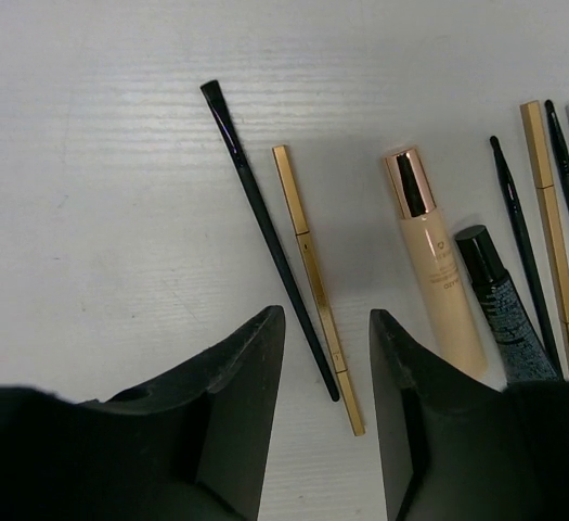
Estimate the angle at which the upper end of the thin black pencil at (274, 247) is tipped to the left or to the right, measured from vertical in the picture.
22 deg left
